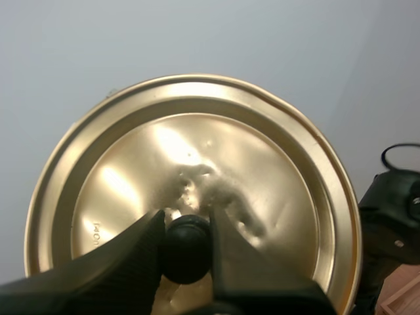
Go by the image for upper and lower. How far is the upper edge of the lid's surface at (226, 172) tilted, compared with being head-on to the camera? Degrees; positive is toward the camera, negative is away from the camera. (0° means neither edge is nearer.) -1
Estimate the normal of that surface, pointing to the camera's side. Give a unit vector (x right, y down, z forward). x=-0.03, y=-0.07, z=-1.00
